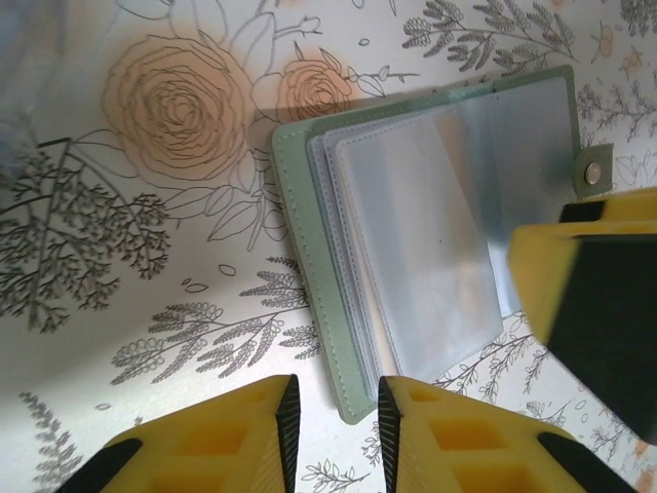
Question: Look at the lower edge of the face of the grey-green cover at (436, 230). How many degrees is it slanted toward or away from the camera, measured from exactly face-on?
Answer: away by 2°

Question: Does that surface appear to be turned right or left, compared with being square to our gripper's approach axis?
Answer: right

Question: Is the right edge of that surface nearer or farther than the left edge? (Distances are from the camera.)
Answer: farther

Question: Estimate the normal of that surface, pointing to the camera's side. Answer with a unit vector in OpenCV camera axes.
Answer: x=0.57, y=0.05, z=-0.82

